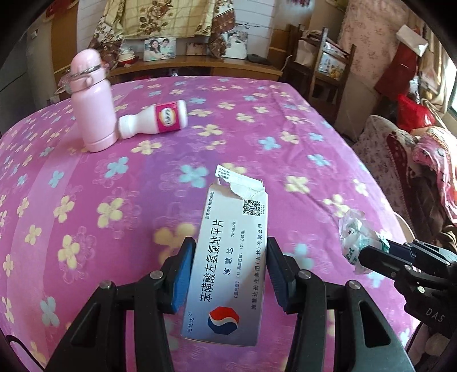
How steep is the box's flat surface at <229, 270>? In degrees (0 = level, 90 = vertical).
7°
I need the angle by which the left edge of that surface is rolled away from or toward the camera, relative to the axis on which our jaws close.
0°
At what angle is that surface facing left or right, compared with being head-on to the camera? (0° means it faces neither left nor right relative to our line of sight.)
right by 2°
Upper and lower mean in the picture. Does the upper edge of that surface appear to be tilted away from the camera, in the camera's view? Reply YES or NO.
YES
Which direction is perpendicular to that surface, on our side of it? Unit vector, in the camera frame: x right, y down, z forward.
[0.02, -0.60, -0.80]
